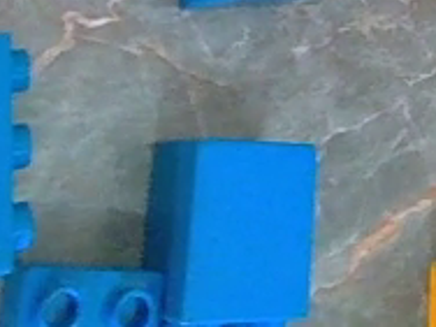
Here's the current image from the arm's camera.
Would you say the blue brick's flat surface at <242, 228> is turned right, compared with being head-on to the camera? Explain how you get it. Normal (right, down, forward): [0.37, 0.02, -0.93]
Result: yes
